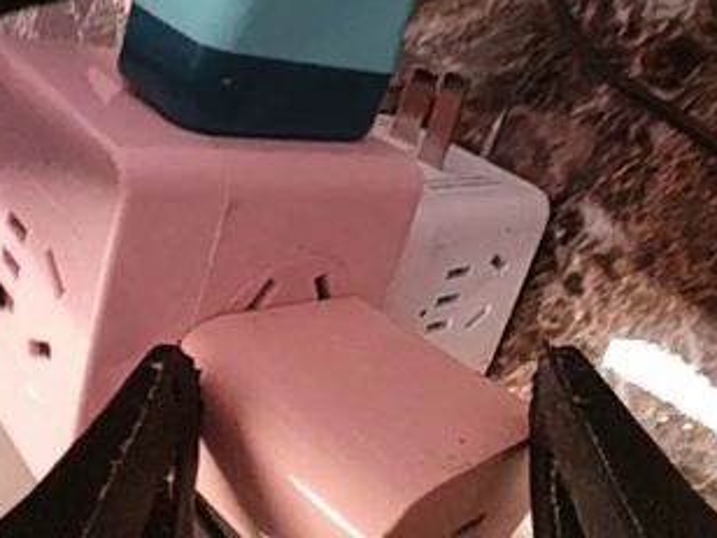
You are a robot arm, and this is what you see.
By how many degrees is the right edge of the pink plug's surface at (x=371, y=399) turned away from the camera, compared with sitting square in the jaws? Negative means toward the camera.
10
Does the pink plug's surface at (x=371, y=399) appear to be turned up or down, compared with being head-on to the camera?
Up.
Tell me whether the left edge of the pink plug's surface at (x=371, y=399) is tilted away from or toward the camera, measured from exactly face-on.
Toward the camera.
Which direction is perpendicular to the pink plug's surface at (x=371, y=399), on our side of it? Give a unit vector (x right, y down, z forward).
(0.17, -0.87, -0.46)
